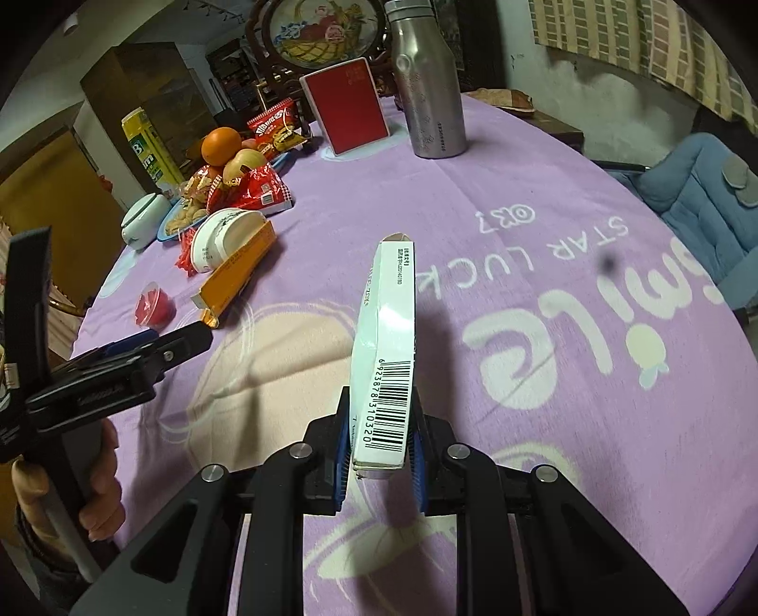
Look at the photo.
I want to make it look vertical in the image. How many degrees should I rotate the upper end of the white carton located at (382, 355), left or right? turn it 4 deg left
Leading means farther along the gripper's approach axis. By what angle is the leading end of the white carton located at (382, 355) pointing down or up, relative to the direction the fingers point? 40 deg up
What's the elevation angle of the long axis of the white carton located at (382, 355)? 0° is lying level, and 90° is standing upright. 2 deg
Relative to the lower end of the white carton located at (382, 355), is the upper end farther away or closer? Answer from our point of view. farther away
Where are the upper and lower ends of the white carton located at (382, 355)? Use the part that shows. (391, 233) and (373, 477)
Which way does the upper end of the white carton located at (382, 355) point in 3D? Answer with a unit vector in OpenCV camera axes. x=0.07, y=-0.78, z=0.62
